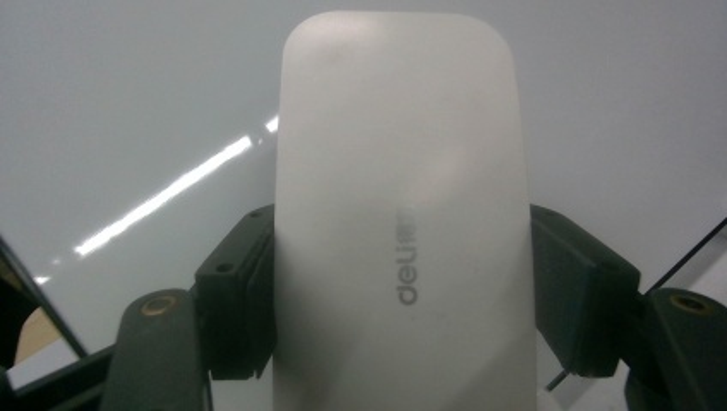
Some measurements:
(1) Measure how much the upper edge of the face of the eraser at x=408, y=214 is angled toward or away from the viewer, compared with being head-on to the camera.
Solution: away by 7°
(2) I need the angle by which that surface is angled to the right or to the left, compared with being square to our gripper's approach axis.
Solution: right by 2°
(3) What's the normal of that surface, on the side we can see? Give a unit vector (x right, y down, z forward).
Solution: [0.03, -0.14, -0.99]
